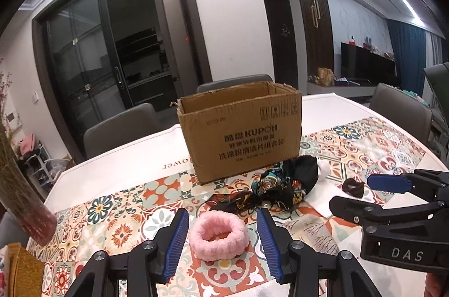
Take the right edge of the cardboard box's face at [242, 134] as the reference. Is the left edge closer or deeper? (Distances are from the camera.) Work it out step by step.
Normal (right, down, forward): (0.22, 0.49, -0.85)
Result: Closer

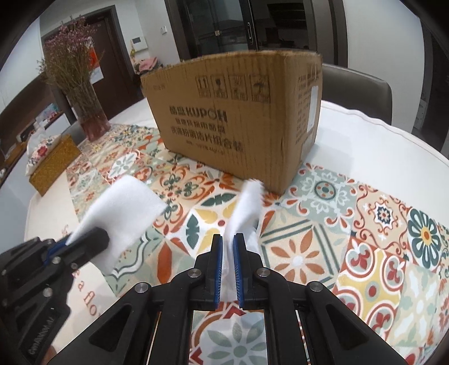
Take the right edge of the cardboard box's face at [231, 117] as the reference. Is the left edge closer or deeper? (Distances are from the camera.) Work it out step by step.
Normal (right, down, forward): (-0.62, 0.62, -0.48)
Result: Deeper

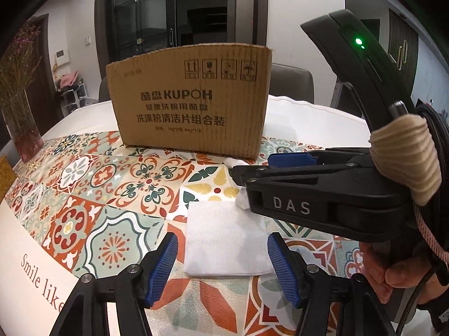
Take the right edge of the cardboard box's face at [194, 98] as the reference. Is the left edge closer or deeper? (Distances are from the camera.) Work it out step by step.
Normal (right, down, forward): (-0.22, 0.62, -0.75)
Result: Deeper

